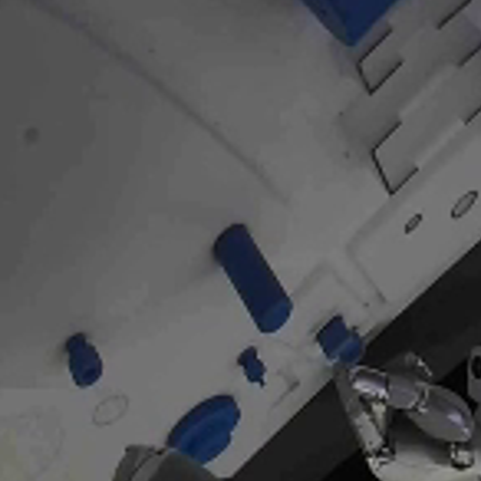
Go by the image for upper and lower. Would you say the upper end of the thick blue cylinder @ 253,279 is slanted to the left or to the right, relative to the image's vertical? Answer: Left
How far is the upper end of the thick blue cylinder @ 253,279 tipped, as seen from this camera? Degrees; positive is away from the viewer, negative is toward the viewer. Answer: 27
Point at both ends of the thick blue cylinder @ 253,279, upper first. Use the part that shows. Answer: 225,233 and 280,326
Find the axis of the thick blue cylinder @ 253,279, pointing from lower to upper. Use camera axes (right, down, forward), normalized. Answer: (-0.51, -0.69, 0.52)
